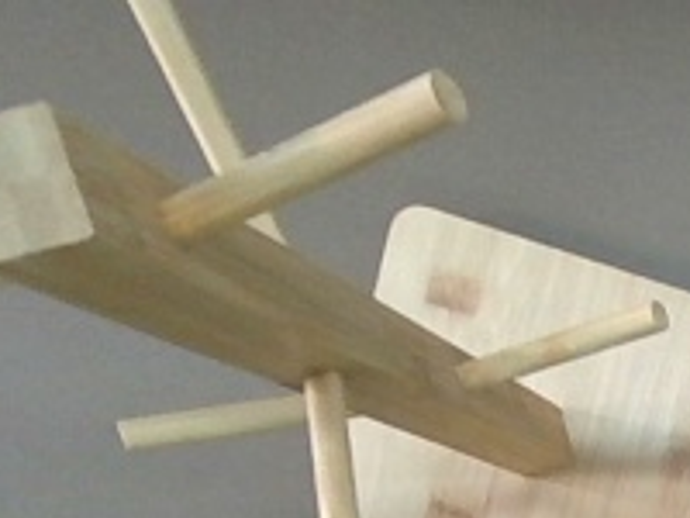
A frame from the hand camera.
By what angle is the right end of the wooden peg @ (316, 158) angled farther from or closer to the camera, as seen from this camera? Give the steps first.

Ends: right (459, 90); left (167, 228)
Axis, left to right (right, down, forward): (0.67, -0.33, -0.66)
Result: 41 deg closer

